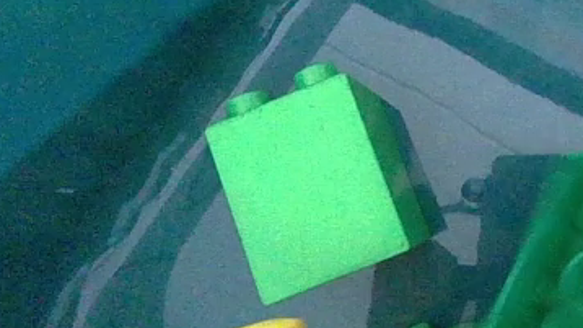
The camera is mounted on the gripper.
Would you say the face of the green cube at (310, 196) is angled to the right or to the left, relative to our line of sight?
To the left
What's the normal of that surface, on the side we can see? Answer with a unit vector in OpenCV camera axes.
x=-0.36, y=-0.04, z=-0.93
